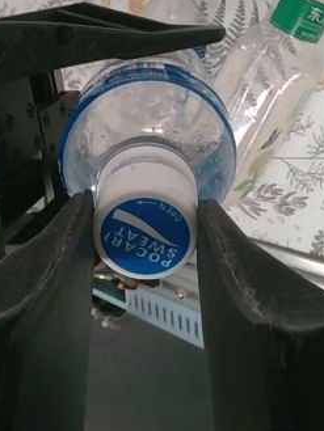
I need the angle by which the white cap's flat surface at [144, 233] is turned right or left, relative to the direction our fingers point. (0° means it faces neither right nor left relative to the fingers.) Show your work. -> Normal (right, down, forward): x=-0.01, y=0.47, z=-0.88
Fingers: x=0.00, y=-0.85, z=0.53
Result: left by 1 deg
